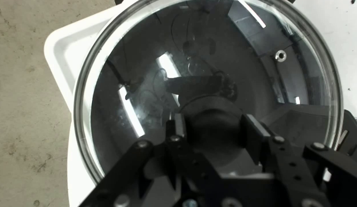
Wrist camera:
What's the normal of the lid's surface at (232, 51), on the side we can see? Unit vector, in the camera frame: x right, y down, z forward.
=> x=0.05, y=0.10, z=-0.99
